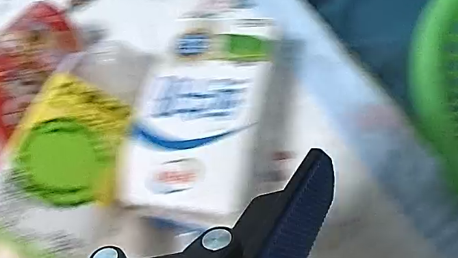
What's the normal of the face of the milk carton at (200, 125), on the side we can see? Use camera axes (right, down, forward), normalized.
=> (-0.31, -0.52, -0.80)
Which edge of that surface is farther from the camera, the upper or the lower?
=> The upper edge.
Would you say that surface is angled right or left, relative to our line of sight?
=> Left.
